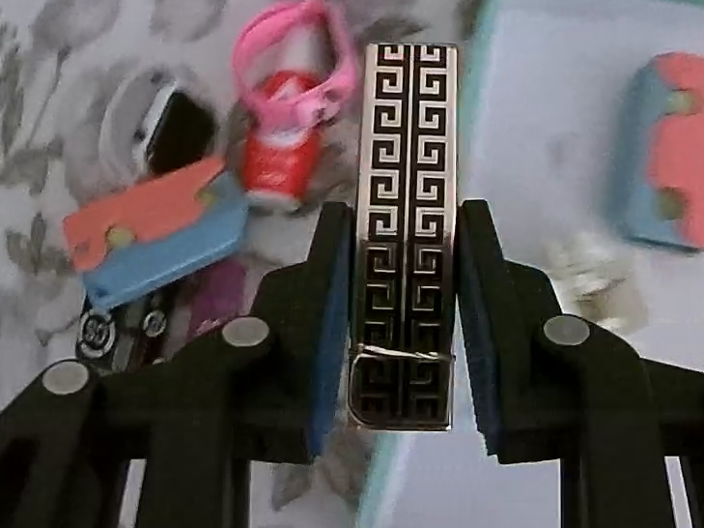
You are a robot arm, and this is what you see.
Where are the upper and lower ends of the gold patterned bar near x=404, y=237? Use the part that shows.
x=410, y=43 and x=397, y=429

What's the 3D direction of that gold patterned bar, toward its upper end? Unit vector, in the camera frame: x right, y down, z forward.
x=0.05, y=-1.00, z=-0.01

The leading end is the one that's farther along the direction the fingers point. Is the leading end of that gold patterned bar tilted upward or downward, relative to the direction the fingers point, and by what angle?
upward by 56 degrees

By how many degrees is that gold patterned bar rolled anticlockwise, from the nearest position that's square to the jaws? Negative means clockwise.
-2

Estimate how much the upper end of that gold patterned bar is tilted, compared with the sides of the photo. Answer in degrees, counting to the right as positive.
2

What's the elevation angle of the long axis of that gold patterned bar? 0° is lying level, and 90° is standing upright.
10 degrees

